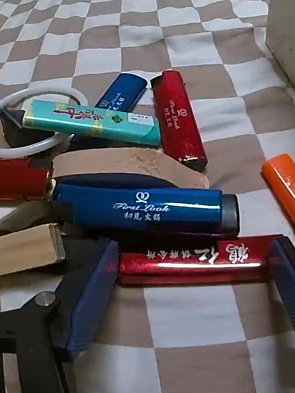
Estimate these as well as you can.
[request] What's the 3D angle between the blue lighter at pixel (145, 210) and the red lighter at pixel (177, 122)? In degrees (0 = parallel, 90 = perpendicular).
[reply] 75 degrees
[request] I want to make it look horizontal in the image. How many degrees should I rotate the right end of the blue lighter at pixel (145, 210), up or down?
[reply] turn it up by 3 degrees
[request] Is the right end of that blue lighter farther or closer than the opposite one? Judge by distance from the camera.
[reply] closer
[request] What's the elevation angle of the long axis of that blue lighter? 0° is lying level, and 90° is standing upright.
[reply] 0 degrees
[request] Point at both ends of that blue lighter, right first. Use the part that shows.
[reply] (240, 213) and (51, 204)
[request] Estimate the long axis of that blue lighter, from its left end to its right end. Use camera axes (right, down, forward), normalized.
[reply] (0.99, 0.04, -0.14)
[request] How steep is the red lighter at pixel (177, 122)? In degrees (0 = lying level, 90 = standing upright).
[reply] 1 degree
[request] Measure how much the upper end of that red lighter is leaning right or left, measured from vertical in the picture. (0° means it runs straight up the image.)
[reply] left by 16 degrees
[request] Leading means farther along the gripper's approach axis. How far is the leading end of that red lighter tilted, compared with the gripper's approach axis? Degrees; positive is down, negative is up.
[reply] -42
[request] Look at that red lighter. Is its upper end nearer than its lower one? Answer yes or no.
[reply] no
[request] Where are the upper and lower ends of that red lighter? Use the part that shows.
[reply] (162, 71) and (192, 174)
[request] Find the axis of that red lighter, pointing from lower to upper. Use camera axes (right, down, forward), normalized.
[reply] (-0.16, -0.87, 0.47)
